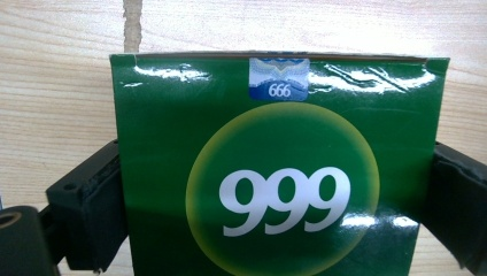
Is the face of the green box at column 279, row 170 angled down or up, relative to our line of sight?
down
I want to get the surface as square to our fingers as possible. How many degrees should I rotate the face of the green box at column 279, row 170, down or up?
turn it down by 5°
